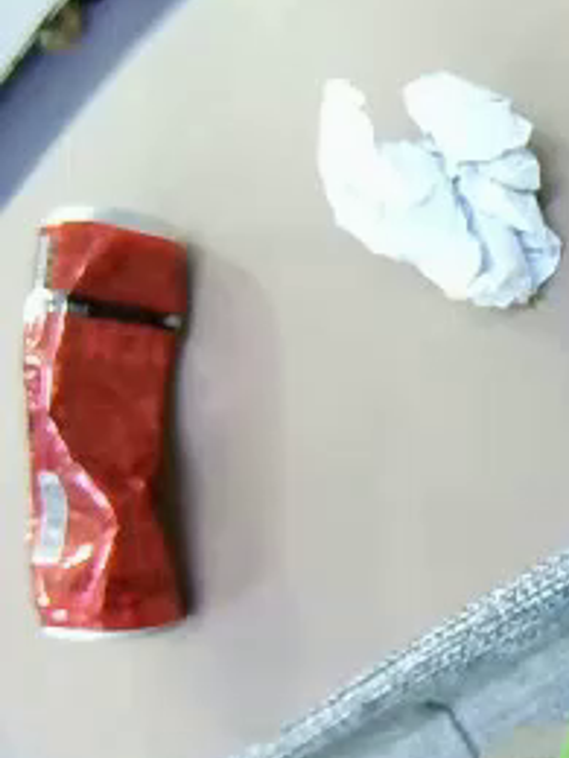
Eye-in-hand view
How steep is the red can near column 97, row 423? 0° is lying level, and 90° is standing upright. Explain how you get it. Ends: upper column 117, row 212; lower column 98, row 634
Axis, lower to upper (right, down, forward): x=0.05, y=-0.99, z=0.13
Up: x=-0.70, y=-0.09, z=-0.71
Result: 2 deg.
